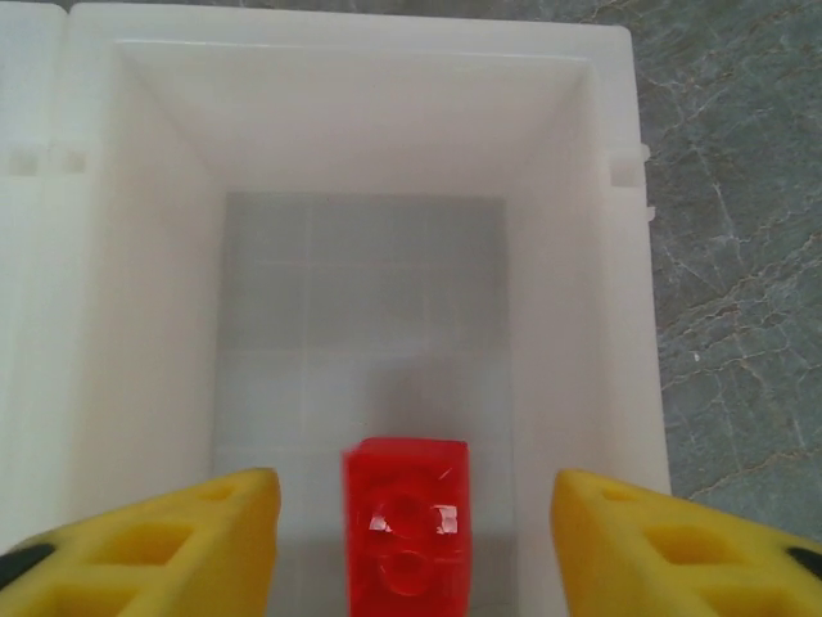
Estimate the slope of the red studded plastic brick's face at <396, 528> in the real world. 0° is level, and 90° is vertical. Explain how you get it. Normal (right, down, forward): [-0.04, -0.16, -0.99]
Up: [0.07, -0.16, -0.99]
Result: 6°.
